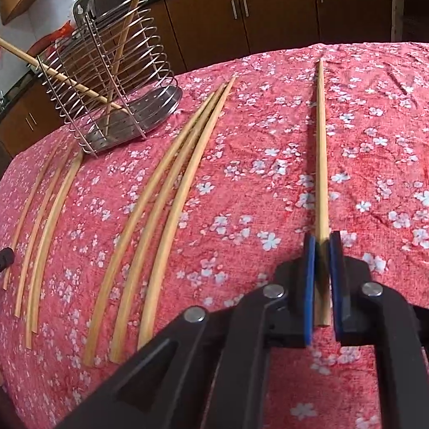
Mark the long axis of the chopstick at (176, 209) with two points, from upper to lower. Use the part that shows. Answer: (236, 76) and (143, 350)
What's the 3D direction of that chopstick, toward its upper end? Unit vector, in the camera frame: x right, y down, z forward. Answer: (0.23, -0.84, 0.49)
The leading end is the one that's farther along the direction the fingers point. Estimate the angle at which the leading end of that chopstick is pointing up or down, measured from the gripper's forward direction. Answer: 35 degrees up
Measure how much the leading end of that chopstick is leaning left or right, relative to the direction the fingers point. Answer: 1 degree left
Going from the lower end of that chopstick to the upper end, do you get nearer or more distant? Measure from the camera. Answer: more distant
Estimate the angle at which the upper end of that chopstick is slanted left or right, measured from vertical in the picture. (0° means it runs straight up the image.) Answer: 19 degrees right
